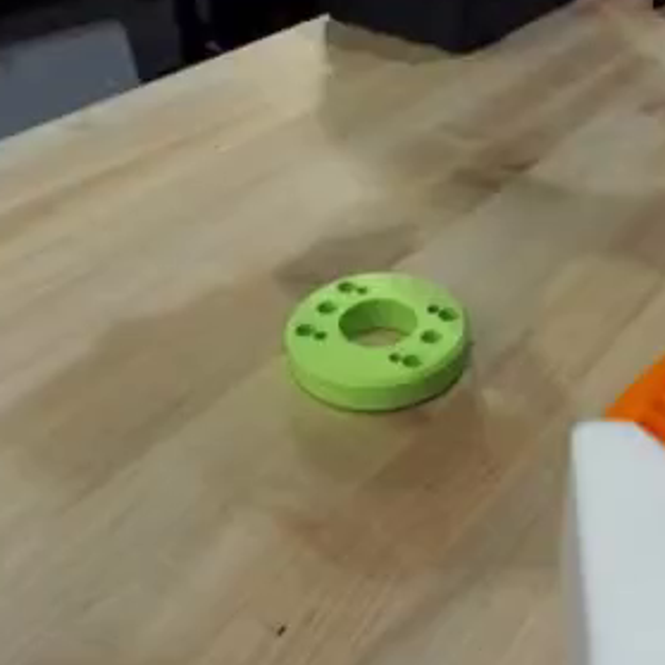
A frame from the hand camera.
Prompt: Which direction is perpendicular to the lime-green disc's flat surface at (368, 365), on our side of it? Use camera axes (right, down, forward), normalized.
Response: [-0.11, -0.77, -0.63]

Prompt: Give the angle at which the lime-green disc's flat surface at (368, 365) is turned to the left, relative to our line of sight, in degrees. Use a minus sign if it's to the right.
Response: 8

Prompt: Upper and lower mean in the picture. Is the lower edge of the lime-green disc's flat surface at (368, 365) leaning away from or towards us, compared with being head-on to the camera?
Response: Towards.

